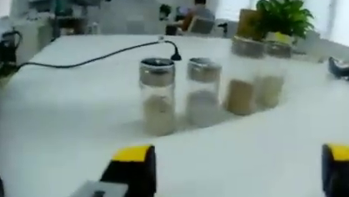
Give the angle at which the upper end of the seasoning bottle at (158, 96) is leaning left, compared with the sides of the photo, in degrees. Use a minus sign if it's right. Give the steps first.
Ends: upper (157, 58); lower (161, 135)
Result: 3
